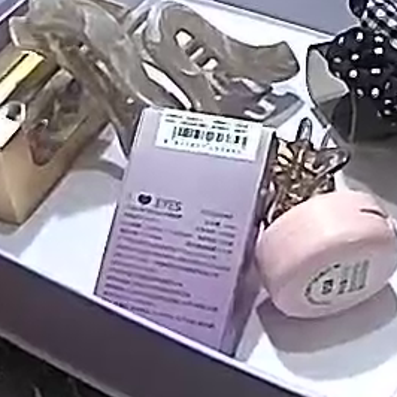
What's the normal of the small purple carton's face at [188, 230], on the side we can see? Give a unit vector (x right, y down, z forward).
(-0.22, -0.24, -0.95)
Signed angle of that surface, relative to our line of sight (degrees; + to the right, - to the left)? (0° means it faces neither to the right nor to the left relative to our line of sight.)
-14
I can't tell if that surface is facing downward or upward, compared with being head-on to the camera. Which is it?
Up.
